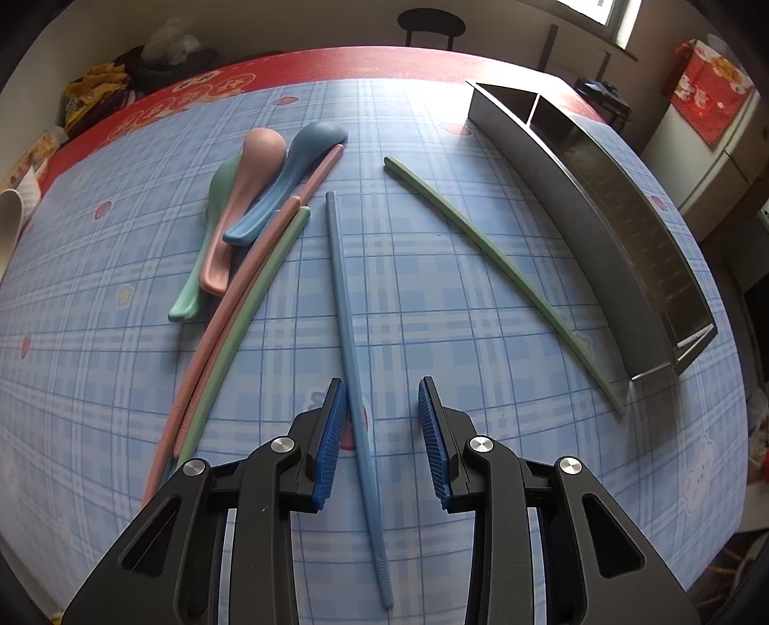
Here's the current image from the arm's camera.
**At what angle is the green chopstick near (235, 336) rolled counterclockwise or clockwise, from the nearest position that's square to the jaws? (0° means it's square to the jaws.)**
23 degrees CW

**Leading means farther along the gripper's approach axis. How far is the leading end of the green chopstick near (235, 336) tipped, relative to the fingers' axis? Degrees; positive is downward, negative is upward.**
-52

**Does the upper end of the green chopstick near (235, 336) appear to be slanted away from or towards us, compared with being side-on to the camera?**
away

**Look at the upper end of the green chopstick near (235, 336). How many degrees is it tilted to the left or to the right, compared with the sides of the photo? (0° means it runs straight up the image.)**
26 degrees right

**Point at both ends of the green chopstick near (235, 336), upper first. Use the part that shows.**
(308, 208) and (182, 471)

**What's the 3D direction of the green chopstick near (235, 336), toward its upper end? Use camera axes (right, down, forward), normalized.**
[0.32, -0.86, 0.40]

